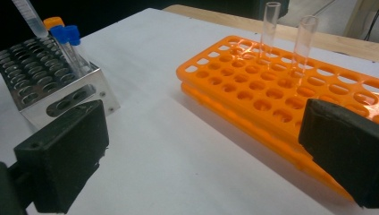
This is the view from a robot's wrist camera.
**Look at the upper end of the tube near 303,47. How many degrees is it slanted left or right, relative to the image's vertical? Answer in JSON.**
{"direction": "right", "degrees": 13}

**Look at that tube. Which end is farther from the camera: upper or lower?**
Lower

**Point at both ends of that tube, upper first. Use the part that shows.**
310,15 and 296,76

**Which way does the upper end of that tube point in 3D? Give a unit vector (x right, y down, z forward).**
x=-0.31, y=-0.48, z=-0.82

